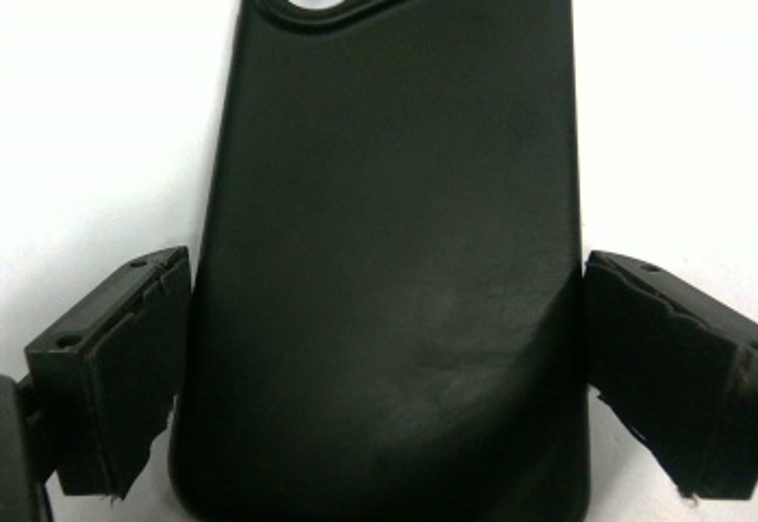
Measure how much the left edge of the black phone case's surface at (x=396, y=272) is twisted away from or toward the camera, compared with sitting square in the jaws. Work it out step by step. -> Normal (right, down, forward): (0.04, -0.25, -0.97)
Line between the fingertips: (1.00, 0.00, 0.08)
Result: 2 deg away.
